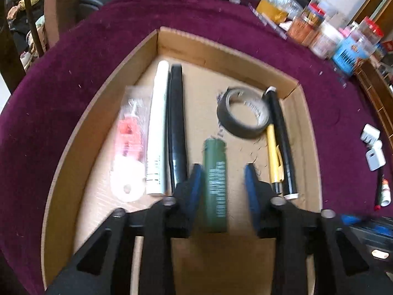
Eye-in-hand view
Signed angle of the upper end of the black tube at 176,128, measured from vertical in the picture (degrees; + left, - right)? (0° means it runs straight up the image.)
2
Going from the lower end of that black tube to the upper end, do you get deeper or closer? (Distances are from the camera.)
Deeper
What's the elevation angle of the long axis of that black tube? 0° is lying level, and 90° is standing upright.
1°
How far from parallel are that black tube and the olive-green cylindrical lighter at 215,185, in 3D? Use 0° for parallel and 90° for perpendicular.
9°
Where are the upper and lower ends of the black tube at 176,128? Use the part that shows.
176,64 and 181,192
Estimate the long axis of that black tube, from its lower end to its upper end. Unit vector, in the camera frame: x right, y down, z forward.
x=-0.10, y=-0.92, z=0.38
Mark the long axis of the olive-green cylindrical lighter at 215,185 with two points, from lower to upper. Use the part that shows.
215,232 and 215,137
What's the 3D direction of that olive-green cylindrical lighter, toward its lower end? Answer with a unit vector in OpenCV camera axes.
x=-0.06, y=0.92, z=-0.39
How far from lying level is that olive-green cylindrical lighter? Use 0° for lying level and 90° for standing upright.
2°
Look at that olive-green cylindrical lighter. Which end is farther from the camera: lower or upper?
Upper
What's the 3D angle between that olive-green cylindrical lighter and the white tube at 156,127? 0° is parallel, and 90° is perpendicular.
8°
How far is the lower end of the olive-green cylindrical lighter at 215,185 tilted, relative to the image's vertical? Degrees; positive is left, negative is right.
0
